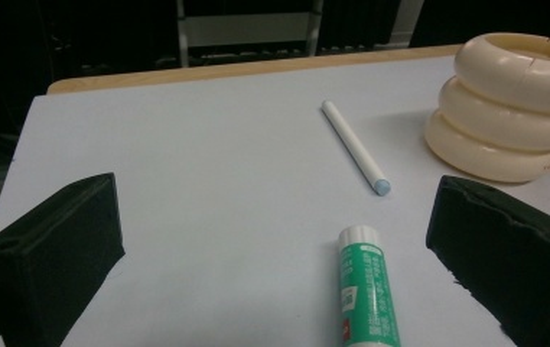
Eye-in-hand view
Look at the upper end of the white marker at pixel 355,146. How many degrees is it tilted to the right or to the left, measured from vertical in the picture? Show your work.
Ends: upper 325,101; lower 386,193
Result: Left by 34 deg
